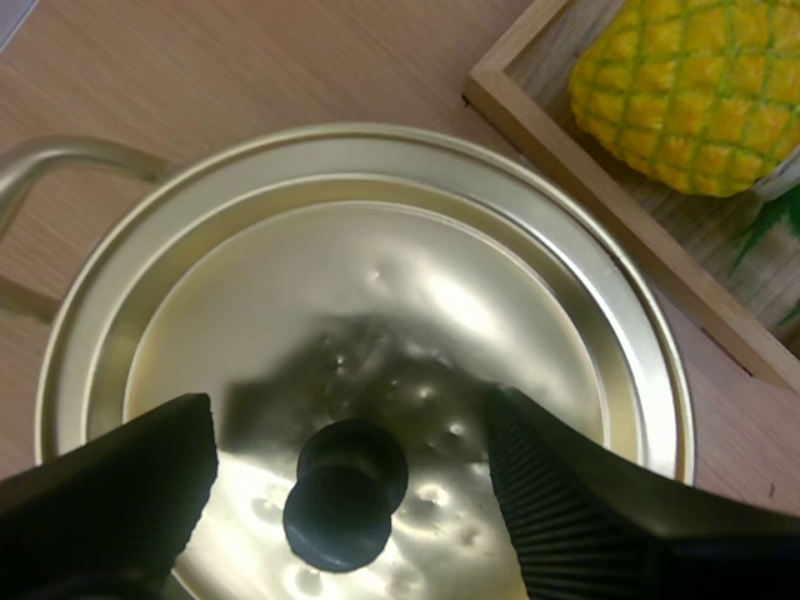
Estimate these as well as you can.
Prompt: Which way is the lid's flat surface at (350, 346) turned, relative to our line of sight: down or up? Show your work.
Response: Normal (right, down, forward): (-0.08, 0.08, -0.99)
Result: down

